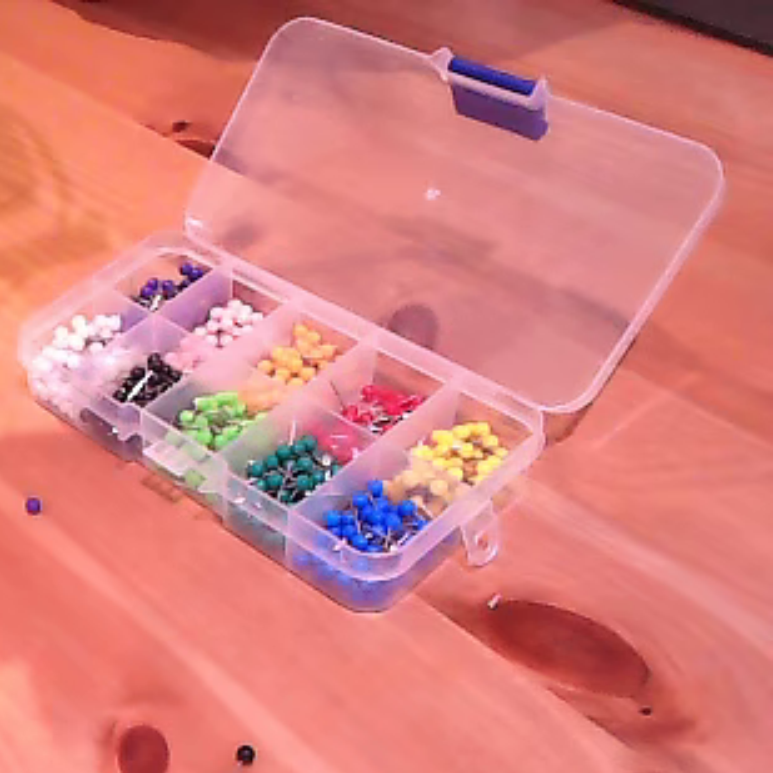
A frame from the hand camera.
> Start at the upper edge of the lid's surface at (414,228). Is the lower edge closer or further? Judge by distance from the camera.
closer
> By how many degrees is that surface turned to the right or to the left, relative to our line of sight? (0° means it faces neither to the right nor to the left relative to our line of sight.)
5° right
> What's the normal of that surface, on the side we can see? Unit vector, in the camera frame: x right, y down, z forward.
x=0.06, y=-0.73, z=-0.68
